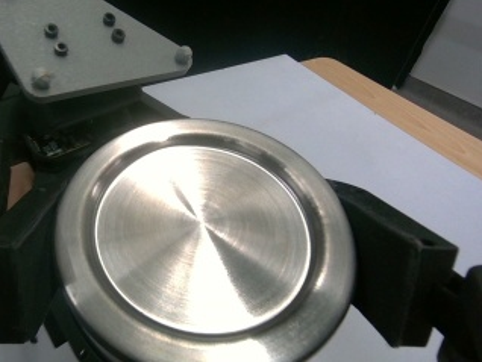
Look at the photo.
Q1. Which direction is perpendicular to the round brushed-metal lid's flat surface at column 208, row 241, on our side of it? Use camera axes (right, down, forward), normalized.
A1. x=0.21, y=-0.49, z=-0.85

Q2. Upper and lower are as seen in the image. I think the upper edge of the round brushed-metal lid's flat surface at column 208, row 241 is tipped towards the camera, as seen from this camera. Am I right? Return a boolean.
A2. false

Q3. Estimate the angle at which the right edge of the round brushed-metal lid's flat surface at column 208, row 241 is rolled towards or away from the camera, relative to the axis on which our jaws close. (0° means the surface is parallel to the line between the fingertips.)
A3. 0 deg

